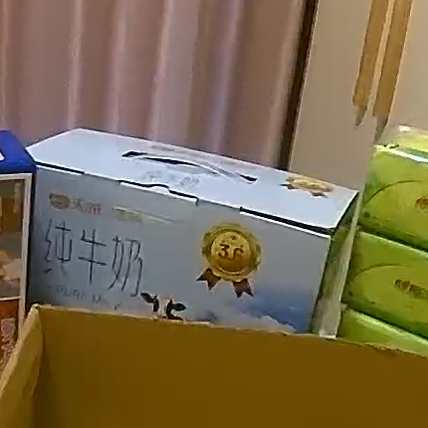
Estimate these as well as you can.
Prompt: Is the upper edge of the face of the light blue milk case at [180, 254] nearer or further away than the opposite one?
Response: nearer

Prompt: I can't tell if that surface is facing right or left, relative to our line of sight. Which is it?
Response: left

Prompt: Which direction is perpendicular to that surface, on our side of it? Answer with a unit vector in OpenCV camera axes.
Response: (-0.32, 0.27, -0.91)

